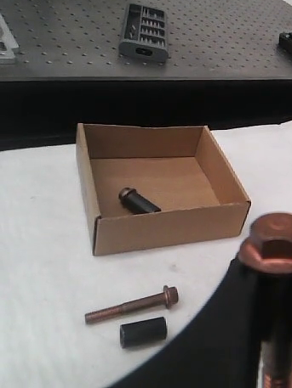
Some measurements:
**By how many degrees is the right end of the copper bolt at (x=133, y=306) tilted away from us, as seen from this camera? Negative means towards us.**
8

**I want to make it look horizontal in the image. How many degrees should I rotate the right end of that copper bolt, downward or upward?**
Turn it 14 degrees downward

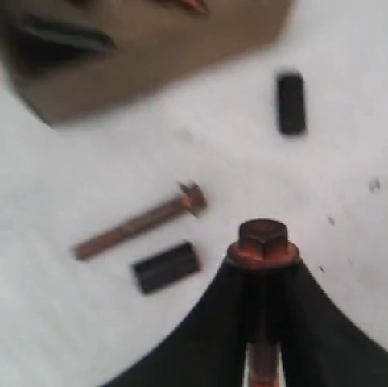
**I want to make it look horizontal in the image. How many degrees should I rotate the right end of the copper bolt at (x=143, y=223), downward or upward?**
Turn it 25 degrees downward

